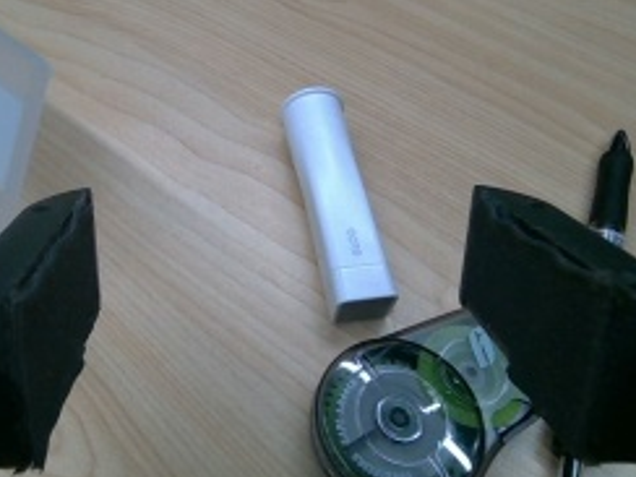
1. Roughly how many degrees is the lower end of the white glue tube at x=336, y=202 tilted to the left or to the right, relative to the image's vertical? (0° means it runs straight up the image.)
right by 15 degrees
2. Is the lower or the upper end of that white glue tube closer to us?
lower
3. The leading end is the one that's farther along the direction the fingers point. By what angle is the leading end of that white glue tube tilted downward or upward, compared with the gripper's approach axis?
up by 37 degrees
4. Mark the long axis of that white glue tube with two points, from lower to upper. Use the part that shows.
x=367, y=319 and x=306, y=88
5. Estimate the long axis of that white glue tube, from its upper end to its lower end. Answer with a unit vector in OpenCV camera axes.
[0.20, 0.87, -0.46]
